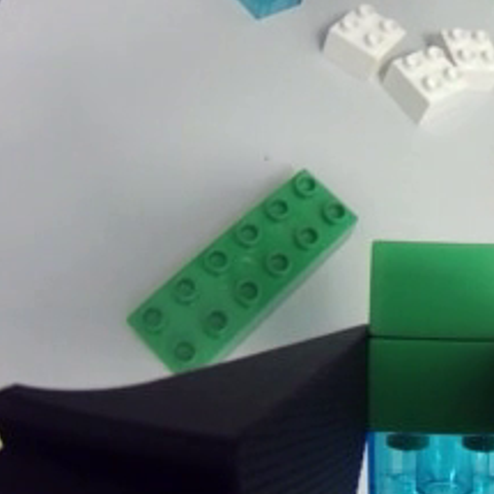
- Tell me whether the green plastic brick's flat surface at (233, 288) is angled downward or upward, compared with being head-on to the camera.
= upward
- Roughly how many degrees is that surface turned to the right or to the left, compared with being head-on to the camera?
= 1 degree to the right
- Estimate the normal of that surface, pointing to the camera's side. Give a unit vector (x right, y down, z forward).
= [0.05, -0.42, -0.91]
